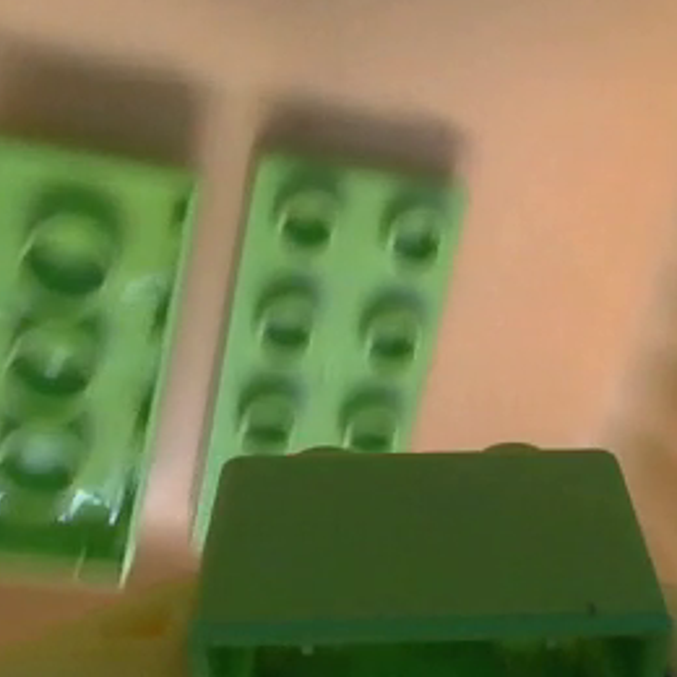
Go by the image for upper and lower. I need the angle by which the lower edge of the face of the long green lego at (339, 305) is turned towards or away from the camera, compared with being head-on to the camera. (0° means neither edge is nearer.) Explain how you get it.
Normal (right, down, forward): x=0.15, y=0.38, z=-0.91
Result: 21 degrees away.
